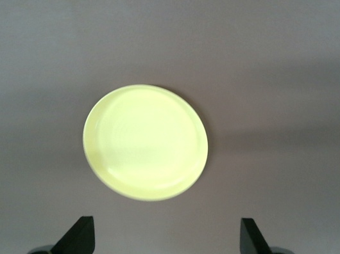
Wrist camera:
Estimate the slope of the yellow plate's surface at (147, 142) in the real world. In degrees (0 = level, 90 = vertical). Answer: 1°
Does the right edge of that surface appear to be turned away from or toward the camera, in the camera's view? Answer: toward the camera
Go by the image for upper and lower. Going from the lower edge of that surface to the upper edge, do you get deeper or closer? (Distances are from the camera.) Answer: closer
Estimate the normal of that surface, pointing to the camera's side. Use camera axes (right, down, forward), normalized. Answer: (-0.11, 0.34, -0.93)
